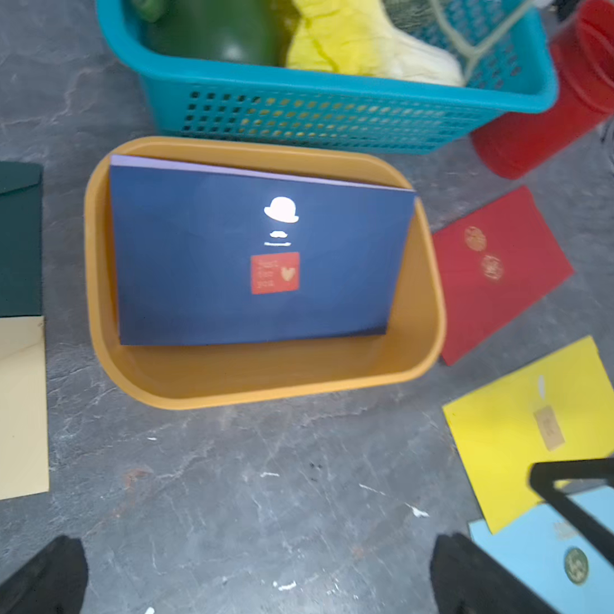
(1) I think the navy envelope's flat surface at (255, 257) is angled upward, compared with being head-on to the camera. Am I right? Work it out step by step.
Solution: Normal (right, down, forward): (0.40, 0.31, -0.86)
Result: Nope.
